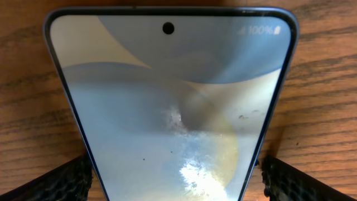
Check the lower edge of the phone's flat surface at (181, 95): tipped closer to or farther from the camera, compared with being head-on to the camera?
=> Farther from the camera.
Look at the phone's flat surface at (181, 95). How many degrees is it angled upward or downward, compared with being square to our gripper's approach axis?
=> 6° downward.
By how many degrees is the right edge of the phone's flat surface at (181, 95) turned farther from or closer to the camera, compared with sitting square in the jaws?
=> 0°.
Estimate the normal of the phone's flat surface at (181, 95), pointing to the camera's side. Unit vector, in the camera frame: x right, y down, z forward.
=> [0.00, 0.53, -0.85]
